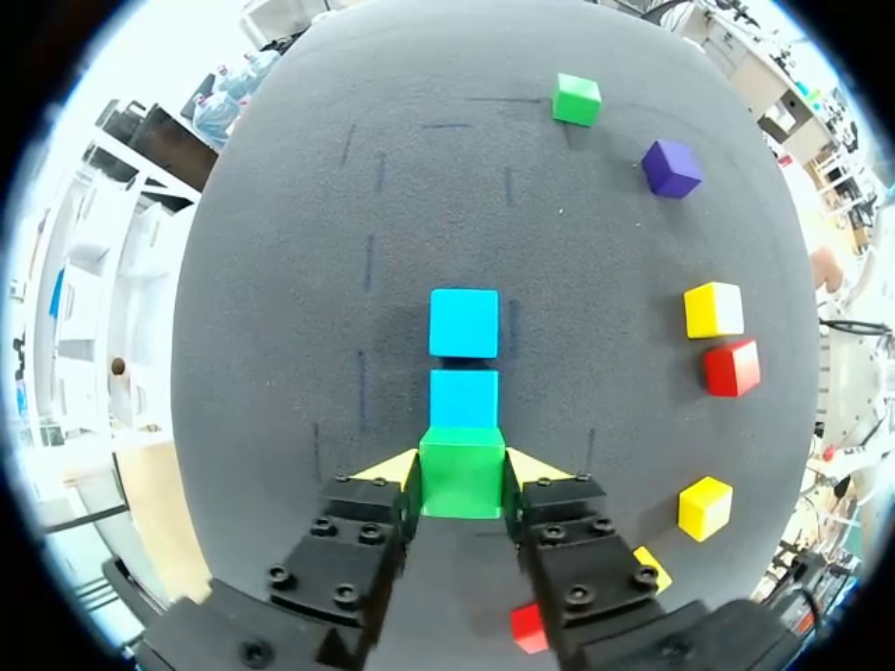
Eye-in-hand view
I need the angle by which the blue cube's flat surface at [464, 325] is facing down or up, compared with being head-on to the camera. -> 8 degrees up.
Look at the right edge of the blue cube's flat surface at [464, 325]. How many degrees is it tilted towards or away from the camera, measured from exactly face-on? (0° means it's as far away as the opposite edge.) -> 4 degrees towards.
